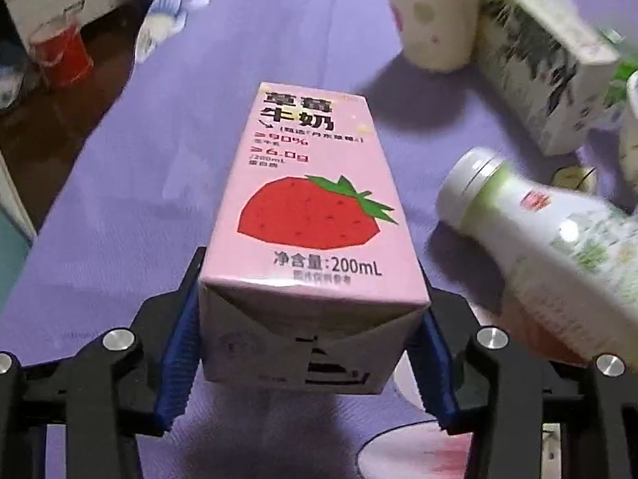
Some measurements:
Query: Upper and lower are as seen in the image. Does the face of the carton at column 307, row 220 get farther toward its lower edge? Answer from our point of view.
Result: No.
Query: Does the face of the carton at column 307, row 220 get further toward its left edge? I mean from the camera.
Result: No.
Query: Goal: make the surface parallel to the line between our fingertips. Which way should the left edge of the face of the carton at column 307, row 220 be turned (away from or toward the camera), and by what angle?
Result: Turn it 6° away from the camera.
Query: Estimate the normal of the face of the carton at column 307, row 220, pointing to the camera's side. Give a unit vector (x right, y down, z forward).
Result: [0.14, -0.73, -0.67]
